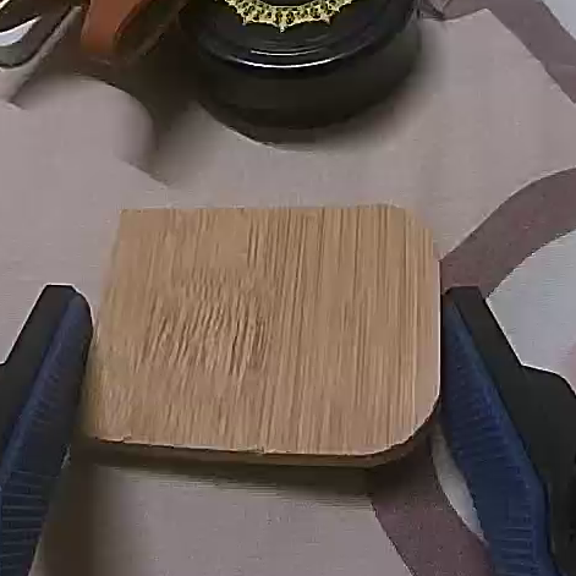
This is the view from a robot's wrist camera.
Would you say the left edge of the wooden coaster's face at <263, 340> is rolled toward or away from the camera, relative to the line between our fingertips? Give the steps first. Normal (right, down, forward): x=-0.13, y=-0.37, z=-0.92
Line between the fingertips: x=1.00, y=0.00, z=0.04
Result: away
